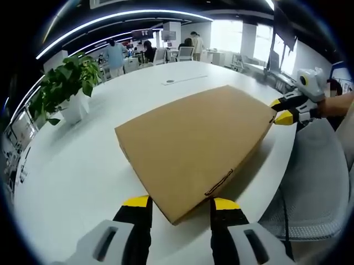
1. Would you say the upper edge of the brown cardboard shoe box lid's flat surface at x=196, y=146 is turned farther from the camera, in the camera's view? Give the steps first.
Normal (right, down, forward): x=-0.04, y=-0.73, z=-0.68
Result: yes
